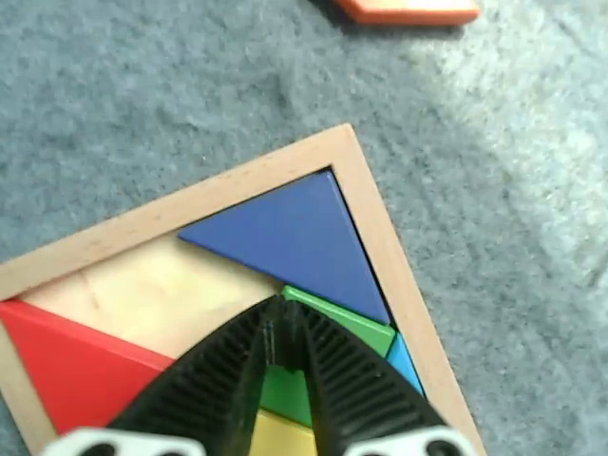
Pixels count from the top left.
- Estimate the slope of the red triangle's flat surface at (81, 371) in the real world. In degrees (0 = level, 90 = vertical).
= 1 deg
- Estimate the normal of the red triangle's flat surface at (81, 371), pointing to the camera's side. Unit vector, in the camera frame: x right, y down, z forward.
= [0.01, 0.06, -1.00]
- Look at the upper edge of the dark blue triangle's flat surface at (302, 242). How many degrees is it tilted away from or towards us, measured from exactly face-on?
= towards by 4 deg
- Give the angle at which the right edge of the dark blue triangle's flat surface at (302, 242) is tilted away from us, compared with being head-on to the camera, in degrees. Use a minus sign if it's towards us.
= 1
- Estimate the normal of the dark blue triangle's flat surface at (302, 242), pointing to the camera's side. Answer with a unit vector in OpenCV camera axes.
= [0.01, 0.04, -1.00]
